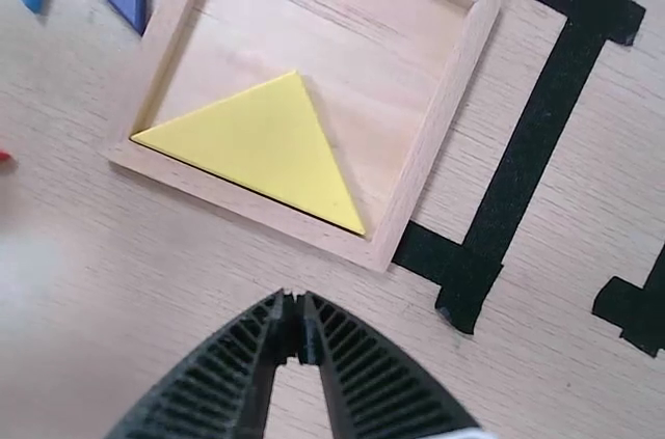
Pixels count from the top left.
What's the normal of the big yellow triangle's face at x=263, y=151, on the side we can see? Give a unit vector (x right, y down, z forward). (0.06, 0.01, -1.00)
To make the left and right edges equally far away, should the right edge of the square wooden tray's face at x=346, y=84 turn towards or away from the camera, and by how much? turn it 6° towards the camera
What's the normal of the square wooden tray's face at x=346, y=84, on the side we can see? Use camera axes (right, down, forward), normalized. (0.06, -0.01, -1.00)
